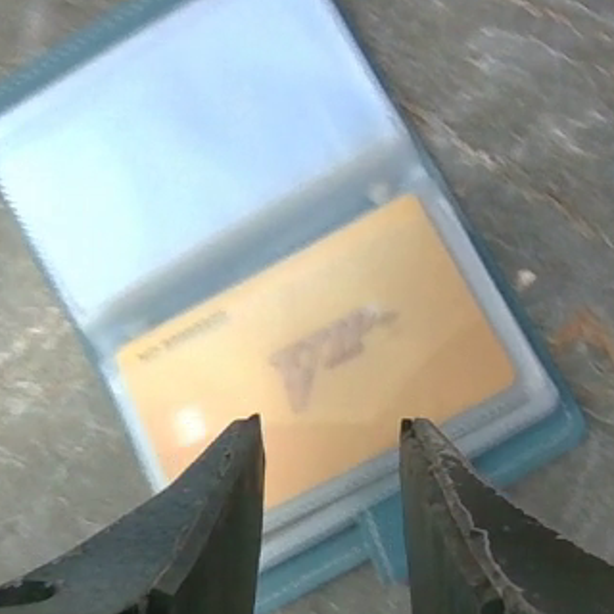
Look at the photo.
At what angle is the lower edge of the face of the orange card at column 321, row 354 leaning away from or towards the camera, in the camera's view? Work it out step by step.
Normal (right, down, forward): x=-0.18, y=-0.16, z=-0.97
Result: 6 deg towards.

